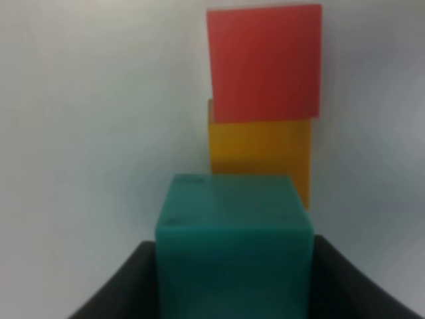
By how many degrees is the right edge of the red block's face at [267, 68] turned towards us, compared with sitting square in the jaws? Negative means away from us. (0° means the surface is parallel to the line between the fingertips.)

-1

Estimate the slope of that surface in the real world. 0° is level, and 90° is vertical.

3°

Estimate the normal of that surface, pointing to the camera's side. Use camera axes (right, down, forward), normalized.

[0.02, 0.29, -0.96]

